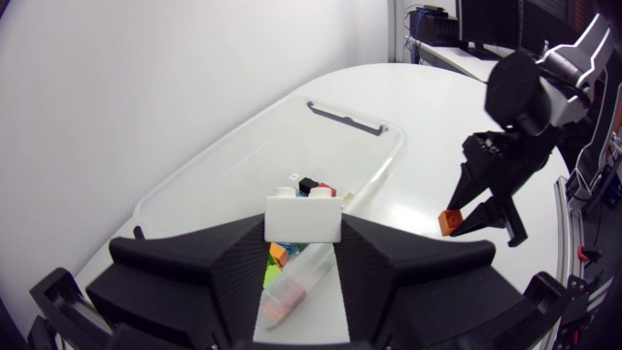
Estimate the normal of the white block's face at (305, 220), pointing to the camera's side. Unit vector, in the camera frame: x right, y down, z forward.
x=0.08, y=-0.05, z=-1.00
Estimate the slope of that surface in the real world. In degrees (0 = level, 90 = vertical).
41°.
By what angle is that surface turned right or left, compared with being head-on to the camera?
Right by 3°.
